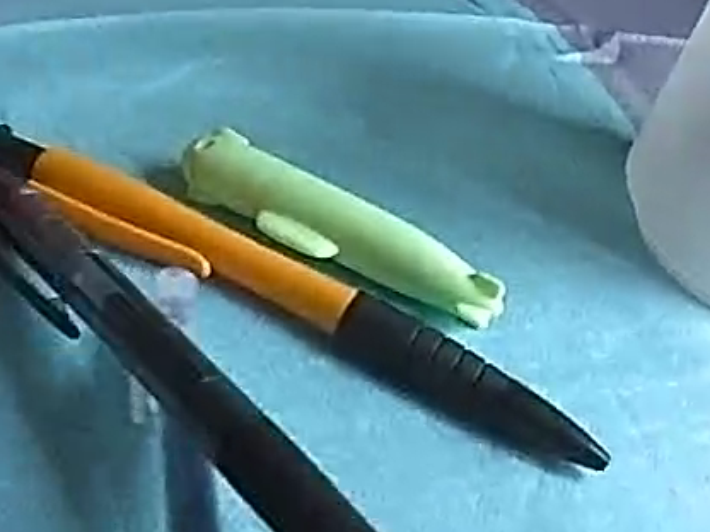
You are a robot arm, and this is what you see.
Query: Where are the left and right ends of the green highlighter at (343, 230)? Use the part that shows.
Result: (181, 155) and (501, 312)
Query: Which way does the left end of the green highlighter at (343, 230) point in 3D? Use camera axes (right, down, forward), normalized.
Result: [-0.88, -0.45, 0.14]
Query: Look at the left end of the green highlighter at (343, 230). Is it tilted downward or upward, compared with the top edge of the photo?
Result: up
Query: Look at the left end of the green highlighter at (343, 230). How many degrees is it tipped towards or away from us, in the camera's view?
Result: away by 10 deg
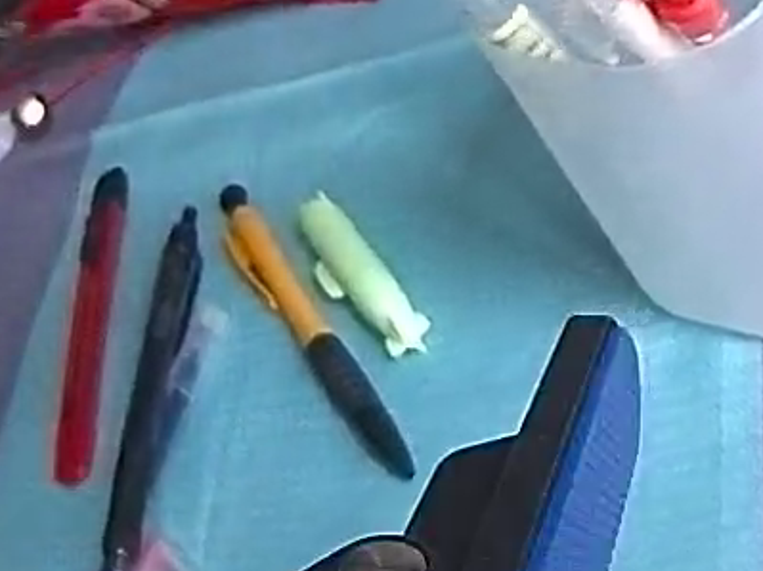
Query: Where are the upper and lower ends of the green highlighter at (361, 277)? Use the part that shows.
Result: (303, 202) and (420, 351)
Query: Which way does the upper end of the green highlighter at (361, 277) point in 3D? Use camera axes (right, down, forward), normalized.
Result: [-0.45, -0.55, 0.71]
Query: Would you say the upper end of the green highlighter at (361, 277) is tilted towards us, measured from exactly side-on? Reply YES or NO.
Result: NO
